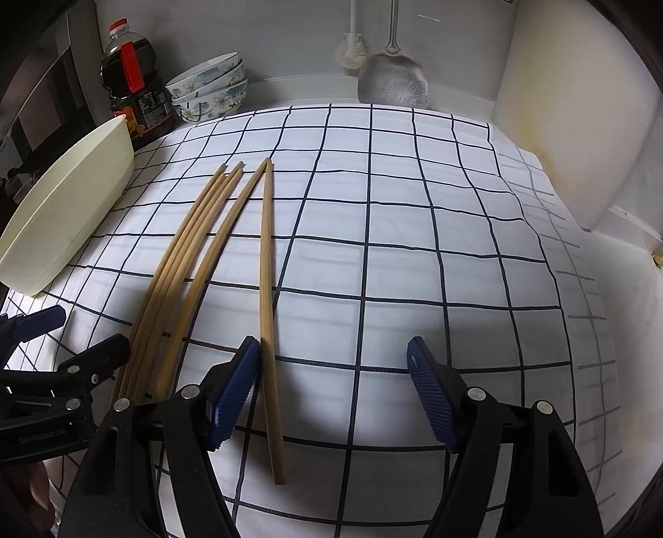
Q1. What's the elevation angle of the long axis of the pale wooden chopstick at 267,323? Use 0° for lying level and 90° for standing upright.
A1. 1 deg

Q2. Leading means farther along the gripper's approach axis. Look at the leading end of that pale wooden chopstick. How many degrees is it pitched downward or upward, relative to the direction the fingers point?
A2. upward by 42 deg

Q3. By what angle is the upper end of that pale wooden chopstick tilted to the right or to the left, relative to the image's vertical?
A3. to the left by 2 deg

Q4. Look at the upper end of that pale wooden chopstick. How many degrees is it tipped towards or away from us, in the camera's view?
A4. away from us by 39 deg

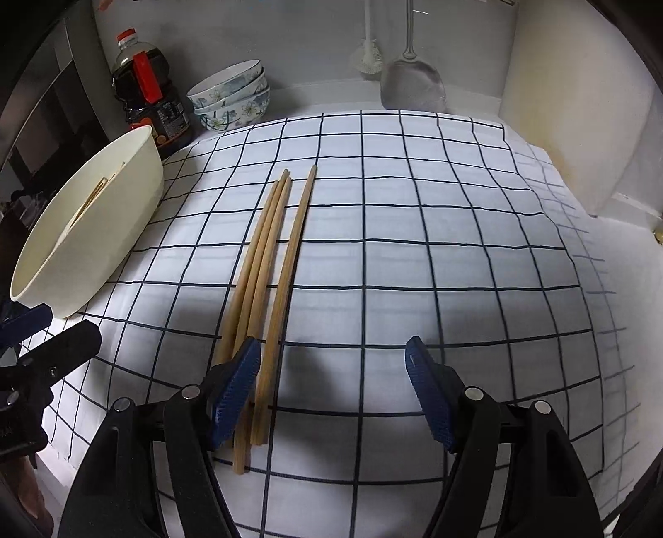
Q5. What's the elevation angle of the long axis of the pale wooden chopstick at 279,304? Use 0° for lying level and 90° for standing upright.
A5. 0 deg

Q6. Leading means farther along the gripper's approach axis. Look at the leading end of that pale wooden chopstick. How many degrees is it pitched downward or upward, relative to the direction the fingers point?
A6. upward by 44 deg

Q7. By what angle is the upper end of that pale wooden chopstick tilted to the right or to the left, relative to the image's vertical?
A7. to the right by 12 deg

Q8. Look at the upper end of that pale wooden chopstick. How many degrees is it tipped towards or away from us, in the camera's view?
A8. away from us by 34 deg

